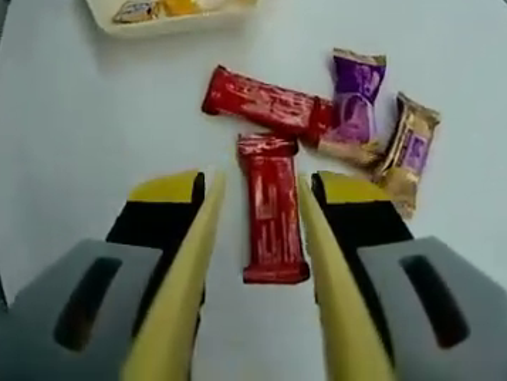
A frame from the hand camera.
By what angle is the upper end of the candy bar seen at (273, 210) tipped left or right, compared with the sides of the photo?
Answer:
7° left
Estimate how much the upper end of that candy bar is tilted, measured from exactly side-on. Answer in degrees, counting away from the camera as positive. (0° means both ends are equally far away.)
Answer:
5
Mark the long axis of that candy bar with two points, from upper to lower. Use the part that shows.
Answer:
(263, 133) and (282, 285)
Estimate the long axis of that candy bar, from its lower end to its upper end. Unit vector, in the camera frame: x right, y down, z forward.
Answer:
(-0.10, -0.98, 0.16)
